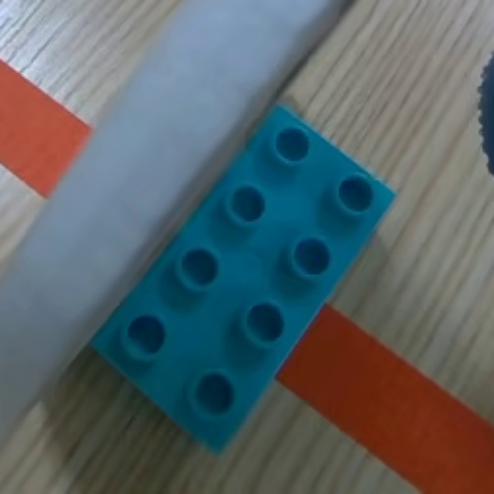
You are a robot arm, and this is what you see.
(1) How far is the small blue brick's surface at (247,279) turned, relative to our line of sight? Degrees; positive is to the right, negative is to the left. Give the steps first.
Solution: Normal (right, down, forward): x=0.24, y=-0.11, z=-0.96
Result: 14
